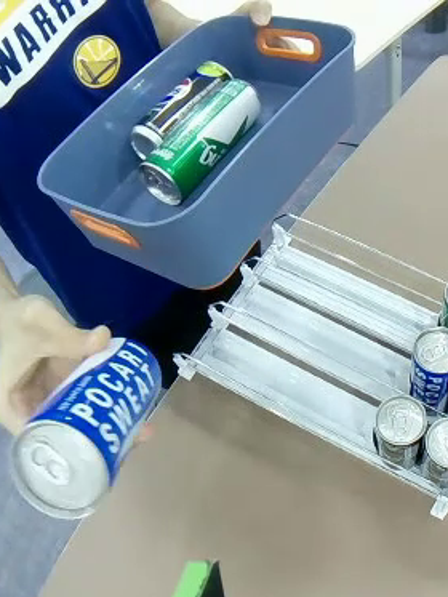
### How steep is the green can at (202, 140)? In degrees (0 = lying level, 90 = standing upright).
3°

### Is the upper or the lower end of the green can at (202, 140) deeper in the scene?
Upper

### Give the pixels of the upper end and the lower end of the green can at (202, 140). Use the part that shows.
(255, 89) and (152, 194)

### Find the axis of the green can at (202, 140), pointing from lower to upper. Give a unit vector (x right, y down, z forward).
x=0.61, y=-0.76, z=0.22

